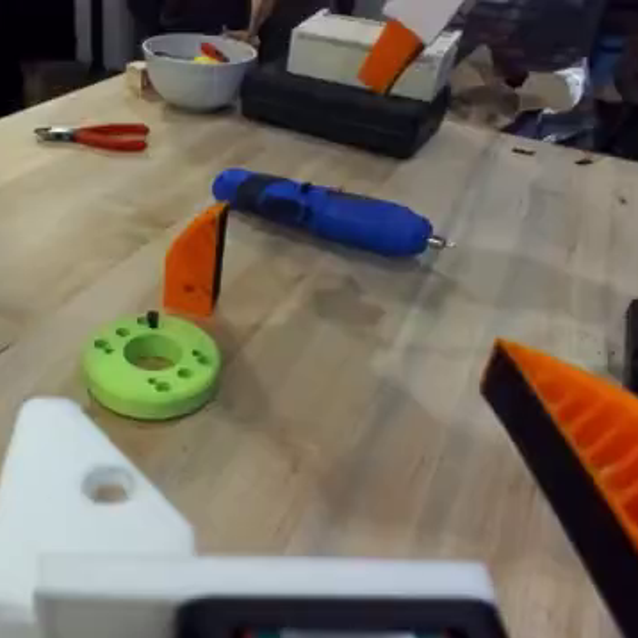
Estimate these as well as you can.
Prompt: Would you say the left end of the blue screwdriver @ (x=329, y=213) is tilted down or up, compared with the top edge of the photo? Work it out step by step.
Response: Ends: left (x=214, y=179); right (x=452, y=248)
Result: Up.

